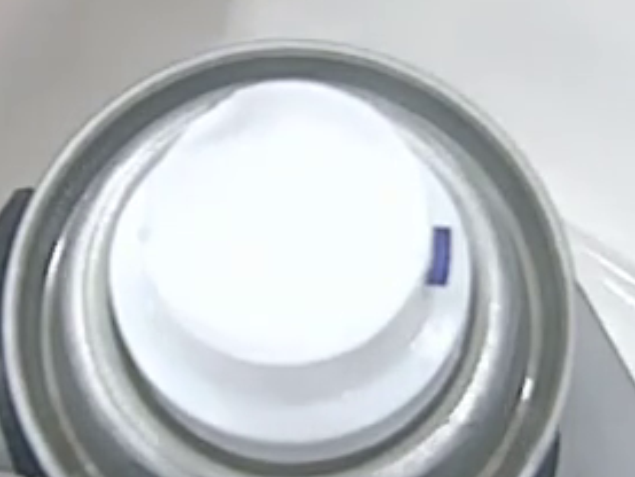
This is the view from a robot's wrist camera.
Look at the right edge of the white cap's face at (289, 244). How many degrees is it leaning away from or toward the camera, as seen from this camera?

0°

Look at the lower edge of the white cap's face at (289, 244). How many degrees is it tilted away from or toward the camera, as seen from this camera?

Toward the camera by 15°

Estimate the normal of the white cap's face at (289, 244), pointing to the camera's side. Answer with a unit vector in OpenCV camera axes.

(0.02, -0.26, -0.97)

